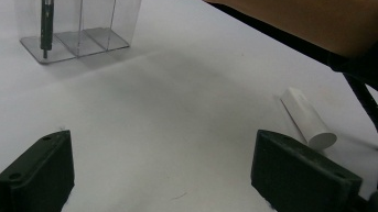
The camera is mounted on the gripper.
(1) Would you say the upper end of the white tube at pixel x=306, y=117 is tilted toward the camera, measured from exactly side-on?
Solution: No
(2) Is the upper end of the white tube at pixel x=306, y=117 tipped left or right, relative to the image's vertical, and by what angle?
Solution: Left by 33°
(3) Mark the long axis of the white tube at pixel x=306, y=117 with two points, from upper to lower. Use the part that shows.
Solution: x=288, y=89 and x=325, y=148
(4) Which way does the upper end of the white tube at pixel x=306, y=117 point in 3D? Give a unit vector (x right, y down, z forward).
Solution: x=-0.06, y=-0.61, z=0.79
